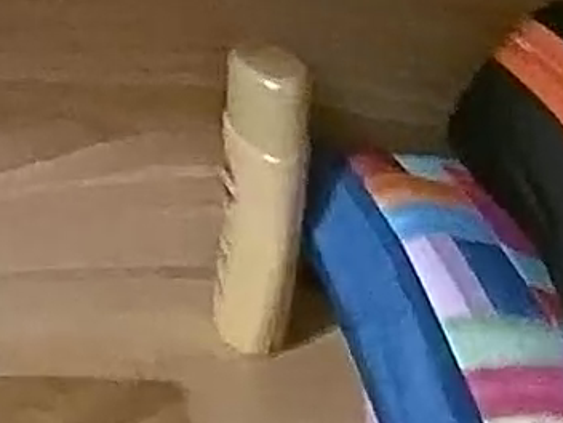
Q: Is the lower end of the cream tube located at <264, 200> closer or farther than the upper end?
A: farther
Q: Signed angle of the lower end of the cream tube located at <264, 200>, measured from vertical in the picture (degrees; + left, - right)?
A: 4
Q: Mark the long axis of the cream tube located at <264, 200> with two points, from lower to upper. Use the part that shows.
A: <247, 356> and <270, 45>
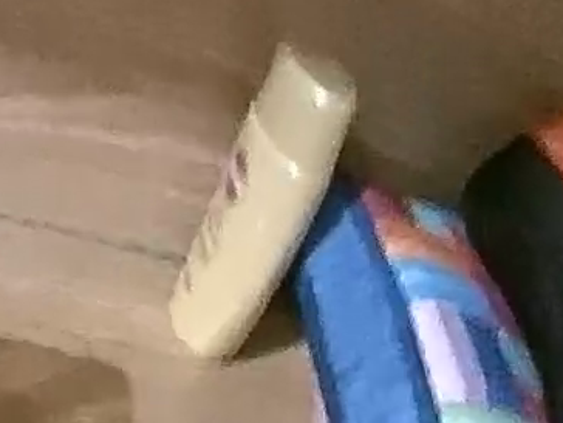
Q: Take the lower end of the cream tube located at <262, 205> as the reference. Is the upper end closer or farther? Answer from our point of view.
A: closer
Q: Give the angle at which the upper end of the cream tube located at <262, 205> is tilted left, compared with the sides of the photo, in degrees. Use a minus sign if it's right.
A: -23
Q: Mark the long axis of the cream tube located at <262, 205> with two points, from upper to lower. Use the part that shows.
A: <320, 56> and <193, 351>
